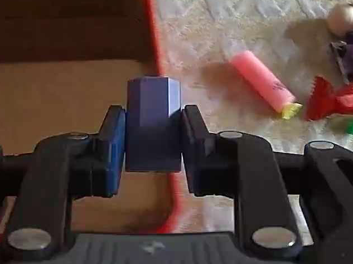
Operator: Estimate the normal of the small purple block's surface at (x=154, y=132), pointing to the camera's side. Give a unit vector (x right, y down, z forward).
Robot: [0.08, 0.06, -1.00]
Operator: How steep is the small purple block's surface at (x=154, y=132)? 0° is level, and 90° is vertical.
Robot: 29 degrees
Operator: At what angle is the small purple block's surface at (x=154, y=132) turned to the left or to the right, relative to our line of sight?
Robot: 2 degrees to the right
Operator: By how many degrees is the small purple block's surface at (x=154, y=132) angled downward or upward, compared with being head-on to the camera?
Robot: 3 degrees downward
